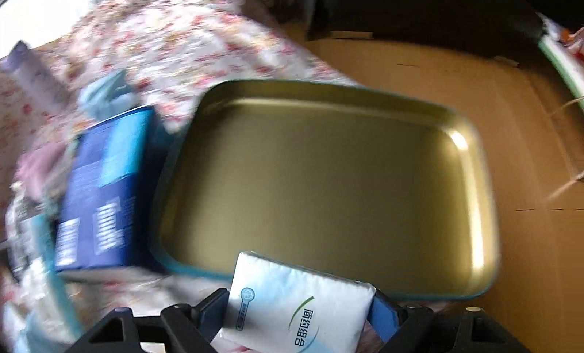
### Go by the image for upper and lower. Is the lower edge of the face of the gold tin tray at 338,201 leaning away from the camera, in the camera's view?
no

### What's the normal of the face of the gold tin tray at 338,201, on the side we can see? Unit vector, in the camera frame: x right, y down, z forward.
(0.00, -0.46, -0.89)

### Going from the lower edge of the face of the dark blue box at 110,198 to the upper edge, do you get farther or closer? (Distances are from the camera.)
farther

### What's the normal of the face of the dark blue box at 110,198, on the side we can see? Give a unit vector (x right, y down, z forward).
(-0.01, -0.47, -0.89)

